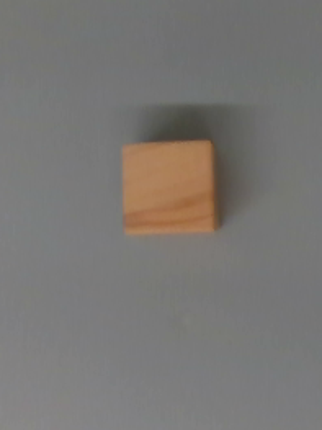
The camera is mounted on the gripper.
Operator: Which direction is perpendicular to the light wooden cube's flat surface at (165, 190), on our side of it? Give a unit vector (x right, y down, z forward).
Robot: x=-0.12, y=0.01, z=-0.99
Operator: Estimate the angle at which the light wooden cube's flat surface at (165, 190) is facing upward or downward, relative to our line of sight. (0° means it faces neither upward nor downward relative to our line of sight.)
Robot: Up by 1°
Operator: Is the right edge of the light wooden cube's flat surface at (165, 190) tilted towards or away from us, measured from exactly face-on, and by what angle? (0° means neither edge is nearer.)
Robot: Towards by 6°
